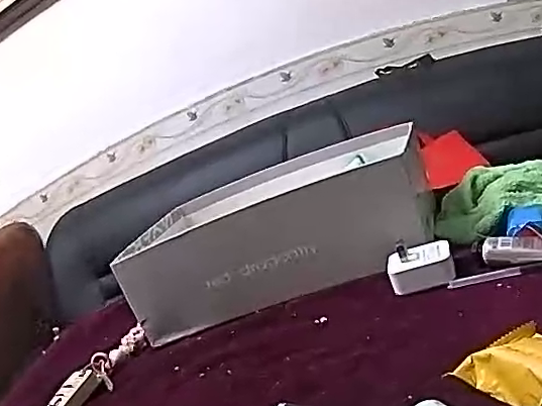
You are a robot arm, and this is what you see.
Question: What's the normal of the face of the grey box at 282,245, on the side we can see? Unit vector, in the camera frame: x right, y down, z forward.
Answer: (-0.23, 0.30, -0.93)

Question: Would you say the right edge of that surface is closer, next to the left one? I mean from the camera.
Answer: Yes

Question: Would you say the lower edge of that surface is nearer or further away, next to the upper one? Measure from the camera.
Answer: Further away

